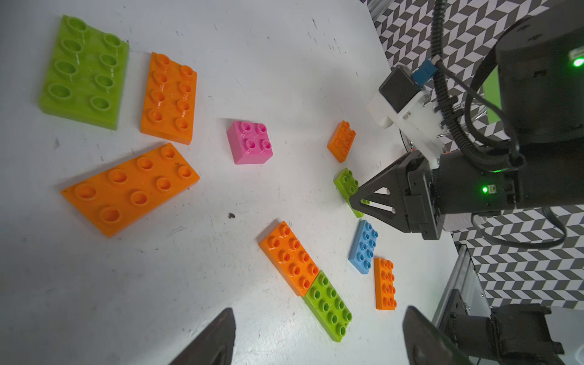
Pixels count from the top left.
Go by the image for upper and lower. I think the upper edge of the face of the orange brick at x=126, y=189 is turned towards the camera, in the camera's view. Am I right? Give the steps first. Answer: Normal (right, down, forward): [0.61, -0.28, -0.74]
Result: No
